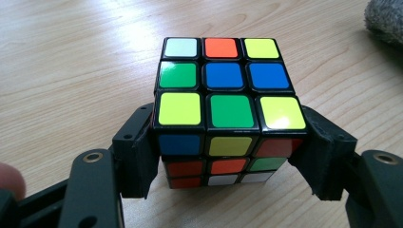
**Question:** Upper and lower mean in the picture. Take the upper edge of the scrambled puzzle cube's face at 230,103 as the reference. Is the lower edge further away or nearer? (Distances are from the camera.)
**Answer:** nearer

